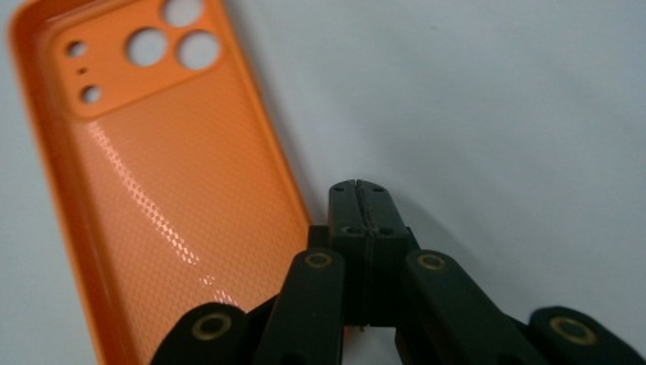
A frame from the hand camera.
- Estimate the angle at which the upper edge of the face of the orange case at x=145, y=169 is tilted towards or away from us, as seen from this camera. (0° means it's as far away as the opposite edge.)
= 12° away
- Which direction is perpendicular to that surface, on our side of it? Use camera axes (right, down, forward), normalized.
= (-0.06, -0.14, -0.99)
